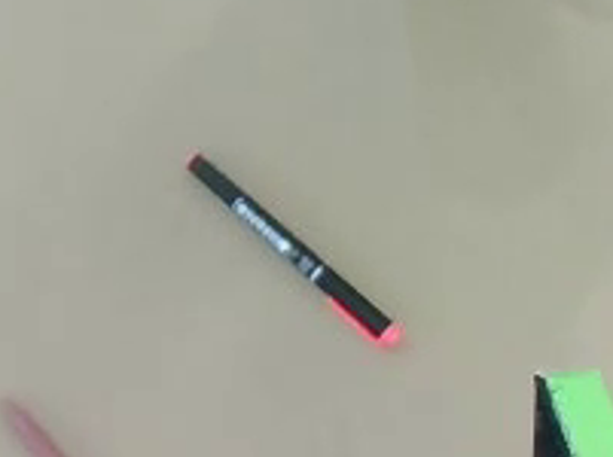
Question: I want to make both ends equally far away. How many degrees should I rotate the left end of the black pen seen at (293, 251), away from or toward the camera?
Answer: Turn it 10° toward the camera

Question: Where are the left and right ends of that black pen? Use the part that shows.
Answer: (191, 159) and (396, 344)

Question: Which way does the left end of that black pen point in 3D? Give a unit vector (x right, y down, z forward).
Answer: (-0.73, -0.66, 0.18)

